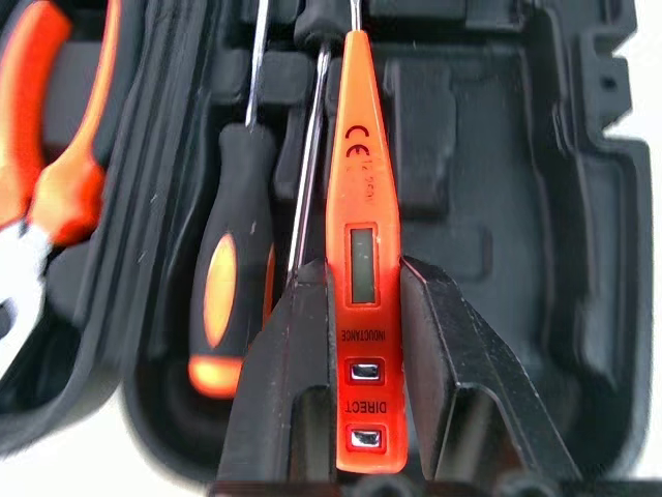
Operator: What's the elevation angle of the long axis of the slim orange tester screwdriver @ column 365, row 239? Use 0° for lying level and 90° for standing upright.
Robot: 6 degrees.
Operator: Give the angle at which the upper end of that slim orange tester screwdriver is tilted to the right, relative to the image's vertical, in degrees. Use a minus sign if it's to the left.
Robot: -2
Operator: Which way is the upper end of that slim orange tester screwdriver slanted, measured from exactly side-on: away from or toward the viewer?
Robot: Away.
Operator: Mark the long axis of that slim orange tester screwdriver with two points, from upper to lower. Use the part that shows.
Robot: column 354, row 0 and column 374, row 472
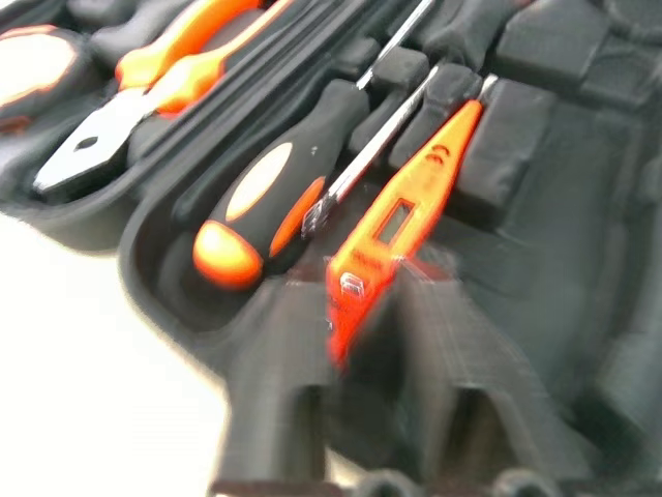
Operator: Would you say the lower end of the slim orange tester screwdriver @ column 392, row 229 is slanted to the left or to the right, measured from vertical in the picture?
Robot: Left.
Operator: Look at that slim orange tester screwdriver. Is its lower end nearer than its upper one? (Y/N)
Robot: Y
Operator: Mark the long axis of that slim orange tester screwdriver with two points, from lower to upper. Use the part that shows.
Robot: column 313, row 349 and column 477, row 99
